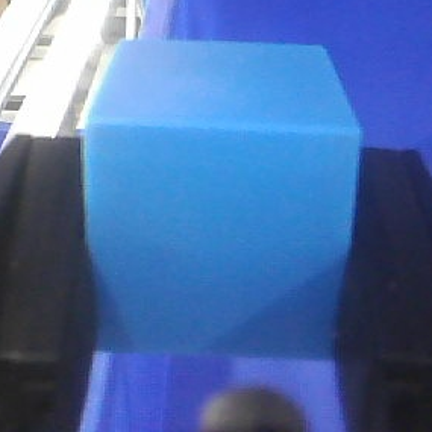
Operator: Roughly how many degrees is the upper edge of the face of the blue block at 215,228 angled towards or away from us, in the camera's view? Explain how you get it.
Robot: Normal (right, down, forward): [0.03, 0.59, -0.81]
Result: towards us by 37°
